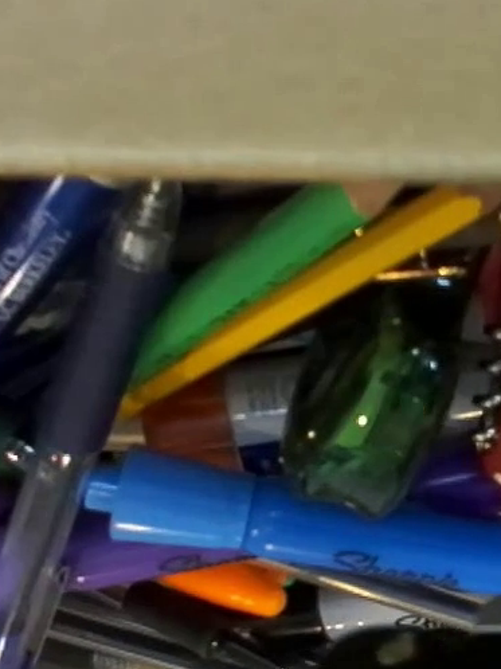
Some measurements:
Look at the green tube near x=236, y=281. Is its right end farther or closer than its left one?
closer
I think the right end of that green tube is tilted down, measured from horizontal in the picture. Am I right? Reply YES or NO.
NO
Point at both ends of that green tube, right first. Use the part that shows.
x=348, y=192 and x=119, y=374
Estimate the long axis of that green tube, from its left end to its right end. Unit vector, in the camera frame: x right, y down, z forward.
x=0.56, y=-0.45, z=-0.69
